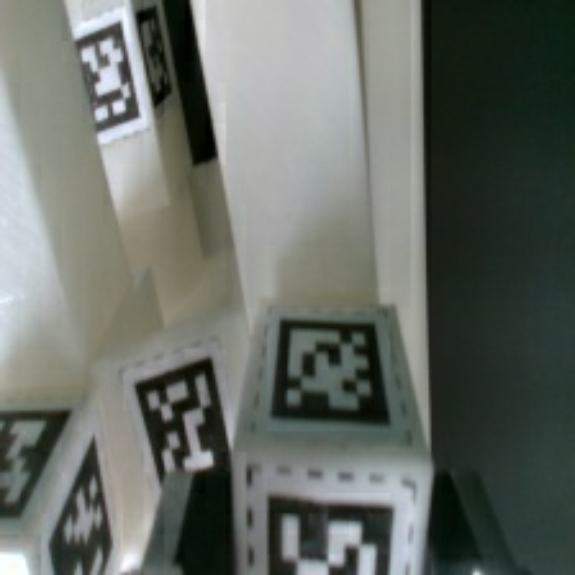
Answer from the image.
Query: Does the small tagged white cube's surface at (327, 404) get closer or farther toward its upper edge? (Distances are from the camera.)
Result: Farther.
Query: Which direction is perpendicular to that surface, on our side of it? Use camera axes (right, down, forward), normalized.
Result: (0.03, -0.89, -0.46)
